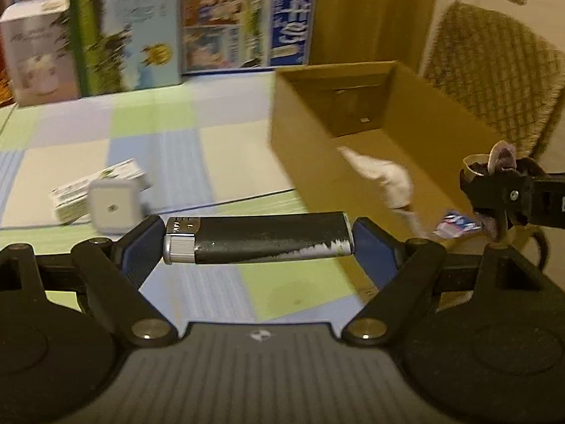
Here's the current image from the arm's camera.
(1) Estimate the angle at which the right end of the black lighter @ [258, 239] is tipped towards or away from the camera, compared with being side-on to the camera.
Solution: 0 degrees
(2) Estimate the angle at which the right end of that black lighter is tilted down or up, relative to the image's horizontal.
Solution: 3 degrees up
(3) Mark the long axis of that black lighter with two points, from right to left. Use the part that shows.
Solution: [353, 232] and [162, 241]
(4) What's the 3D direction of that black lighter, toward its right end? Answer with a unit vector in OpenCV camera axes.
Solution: [1.00, -0.05, 0.07]
